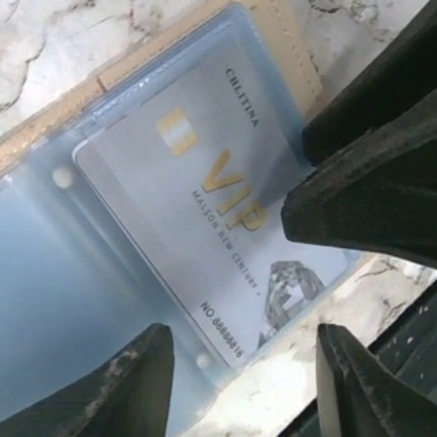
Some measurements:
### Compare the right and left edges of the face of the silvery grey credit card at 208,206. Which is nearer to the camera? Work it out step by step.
Normal (right, down, forward): (0.49, 0.21, -0.85)
Result: left

